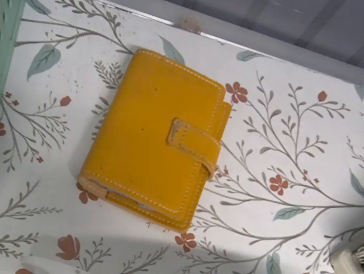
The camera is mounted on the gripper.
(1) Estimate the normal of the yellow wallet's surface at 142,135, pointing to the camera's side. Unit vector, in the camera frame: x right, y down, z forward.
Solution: x=0.33, y=-0.53, z=-0.78
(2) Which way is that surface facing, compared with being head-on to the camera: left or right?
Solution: Right
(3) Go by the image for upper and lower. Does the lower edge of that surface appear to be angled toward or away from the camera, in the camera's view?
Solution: Toward
